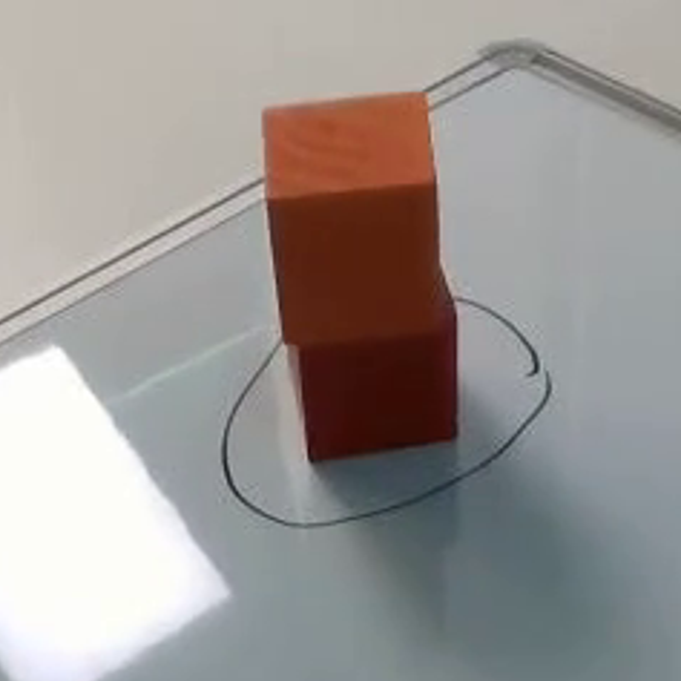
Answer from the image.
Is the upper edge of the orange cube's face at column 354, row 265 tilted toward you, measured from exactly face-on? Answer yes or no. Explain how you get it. Normal (right, down, forward): [0.08, 0.59, -0.81]
Result: Yes
